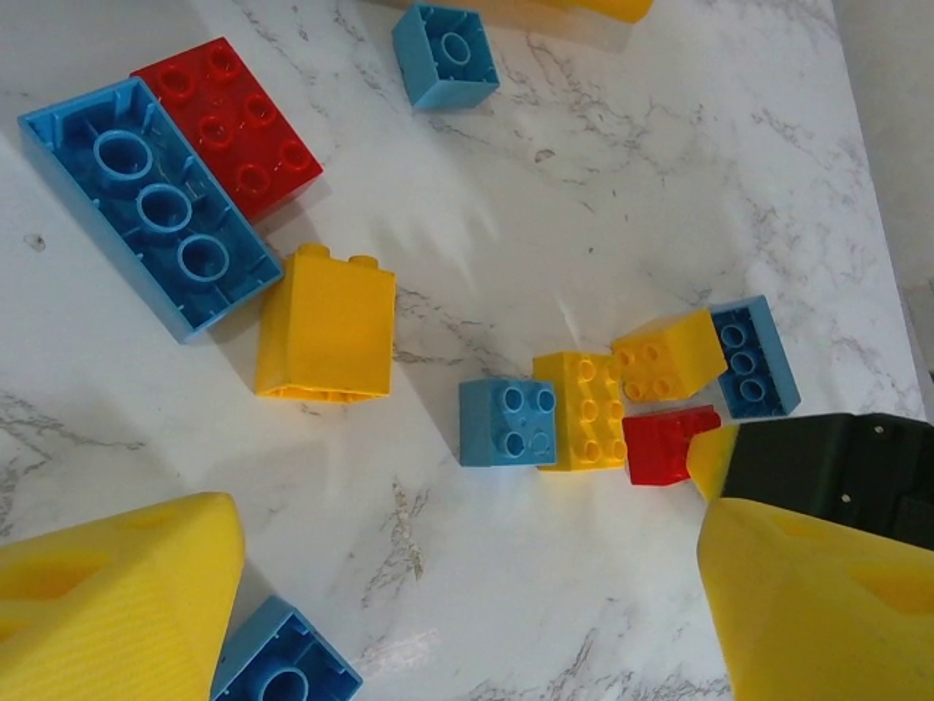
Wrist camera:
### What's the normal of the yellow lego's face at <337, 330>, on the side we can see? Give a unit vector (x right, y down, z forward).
(0.56, -0.14, -0.82)

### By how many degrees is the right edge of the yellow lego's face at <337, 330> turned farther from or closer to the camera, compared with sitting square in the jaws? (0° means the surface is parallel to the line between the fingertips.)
35 deg farther.

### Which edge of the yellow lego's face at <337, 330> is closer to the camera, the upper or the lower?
Lower.

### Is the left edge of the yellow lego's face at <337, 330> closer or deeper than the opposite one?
Closer.

